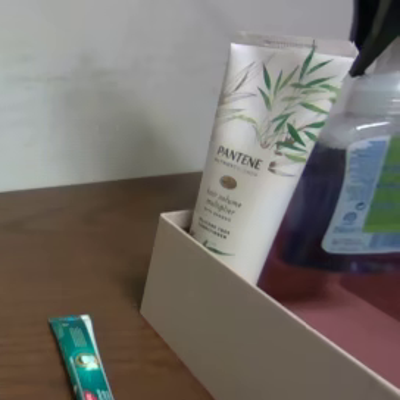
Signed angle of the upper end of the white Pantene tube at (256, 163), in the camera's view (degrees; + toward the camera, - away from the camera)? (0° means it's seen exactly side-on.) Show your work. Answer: Ends: upper (289, 33); lower (227, 277)
Axis, lower to upper (right, down, forward): x=0.14, y=-0.94, z=-0.32
Result: 15
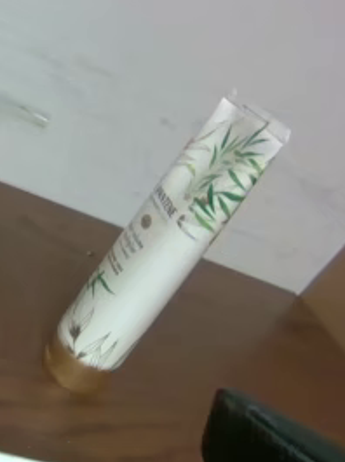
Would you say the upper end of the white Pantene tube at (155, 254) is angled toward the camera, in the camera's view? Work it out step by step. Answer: Ends: upper (254, 109); lower (64, 385)
Axis, lower to upper (right, down, forward): x=0.52, y=-0.81, z=-0.28
Result: Yes.
